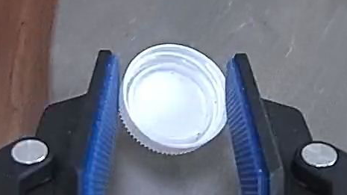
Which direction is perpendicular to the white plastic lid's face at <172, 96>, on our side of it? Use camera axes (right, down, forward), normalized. [0.13, -0.31, -0.94]
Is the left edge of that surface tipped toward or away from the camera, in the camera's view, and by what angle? Toward by 7°
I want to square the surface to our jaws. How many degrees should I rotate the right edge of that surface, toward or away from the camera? Turn it toward the camera by 6°
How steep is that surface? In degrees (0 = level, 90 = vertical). 10°
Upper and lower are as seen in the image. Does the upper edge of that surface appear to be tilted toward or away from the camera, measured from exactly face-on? Away
